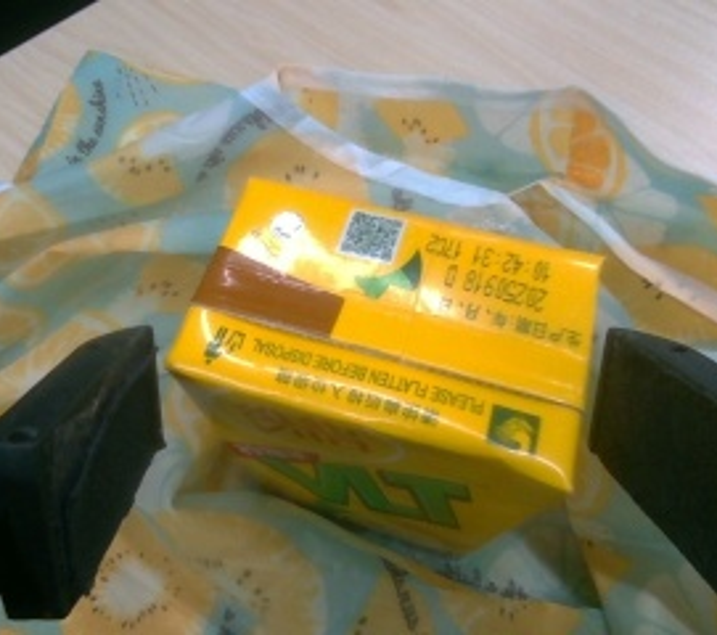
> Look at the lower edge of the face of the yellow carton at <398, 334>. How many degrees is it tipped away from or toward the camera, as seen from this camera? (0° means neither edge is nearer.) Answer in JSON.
{"direction": "toward", "degrees": 21}
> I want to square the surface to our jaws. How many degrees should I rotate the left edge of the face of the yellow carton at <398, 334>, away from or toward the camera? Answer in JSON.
{"turn": "toward", "degrees": 5}
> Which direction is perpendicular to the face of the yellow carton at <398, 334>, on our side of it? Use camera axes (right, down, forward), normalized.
(-0.02, -0.39, -0.92)
